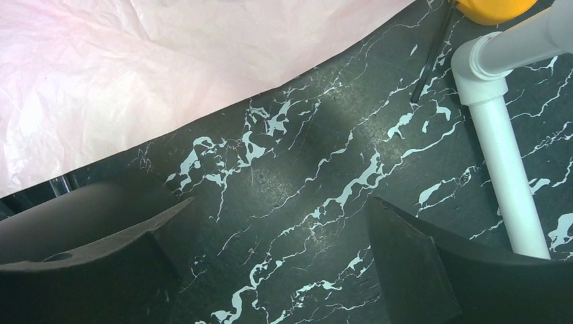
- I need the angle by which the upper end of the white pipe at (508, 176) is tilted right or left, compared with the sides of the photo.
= 17 degrees left
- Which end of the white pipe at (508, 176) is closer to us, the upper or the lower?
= upper
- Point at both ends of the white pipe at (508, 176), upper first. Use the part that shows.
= (484, 100) and (534, 259)
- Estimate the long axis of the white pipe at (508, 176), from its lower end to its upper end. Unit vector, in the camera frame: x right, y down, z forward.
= (-0.39, -0.91, -0.13)
